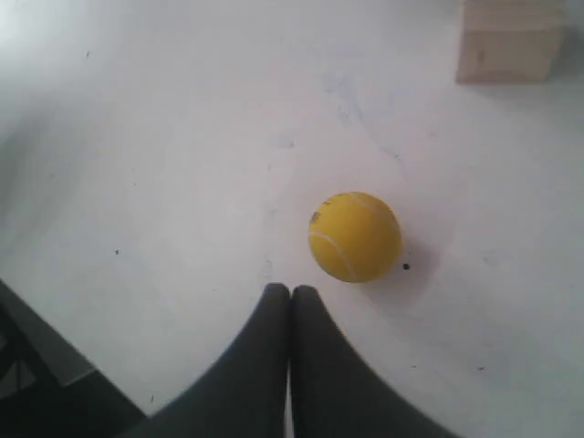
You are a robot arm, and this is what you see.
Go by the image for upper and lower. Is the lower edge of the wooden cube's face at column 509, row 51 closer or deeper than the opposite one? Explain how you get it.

Normal (right, down, forward): (-0.16, 0.96, -0.24)
Result: deeper

